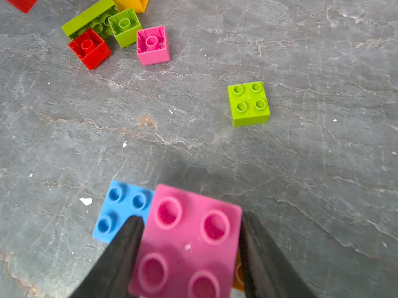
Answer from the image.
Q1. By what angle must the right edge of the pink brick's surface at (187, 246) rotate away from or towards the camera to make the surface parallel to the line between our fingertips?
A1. Turn it away from the camera by 3 deg.

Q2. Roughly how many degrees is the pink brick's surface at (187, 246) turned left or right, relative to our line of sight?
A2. Left by 4 deg.

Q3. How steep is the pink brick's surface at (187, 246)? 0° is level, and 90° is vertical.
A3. 4 deg.

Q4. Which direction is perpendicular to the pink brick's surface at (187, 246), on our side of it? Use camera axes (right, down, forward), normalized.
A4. [-0.02, -0.24, -0.97]

